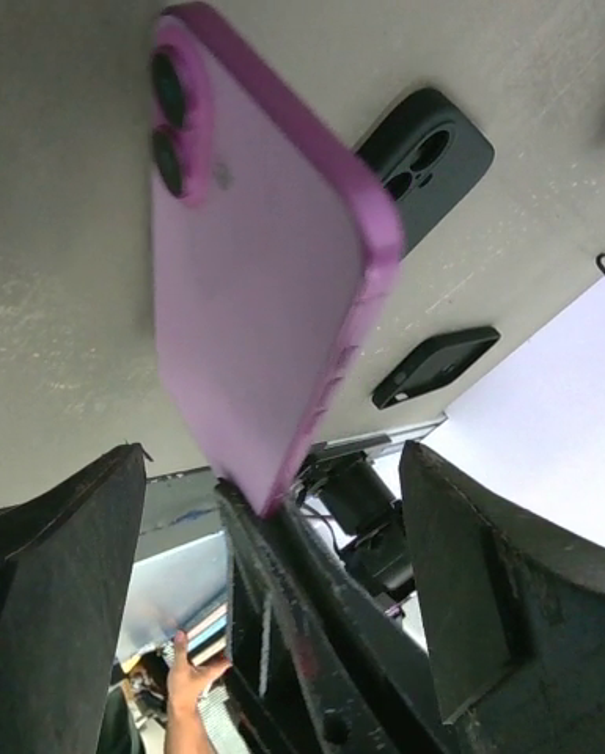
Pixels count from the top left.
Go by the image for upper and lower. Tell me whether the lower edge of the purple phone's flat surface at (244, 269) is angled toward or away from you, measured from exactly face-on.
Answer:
away
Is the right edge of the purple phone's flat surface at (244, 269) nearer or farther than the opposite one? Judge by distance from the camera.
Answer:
nearer
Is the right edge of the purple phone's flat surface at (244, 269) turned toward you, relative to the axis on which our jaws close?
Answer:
yes
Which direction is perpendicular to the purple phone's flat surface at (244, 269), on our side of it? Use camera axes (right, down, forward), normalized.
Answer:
x=-0.80, y=0.43, z=-0.42
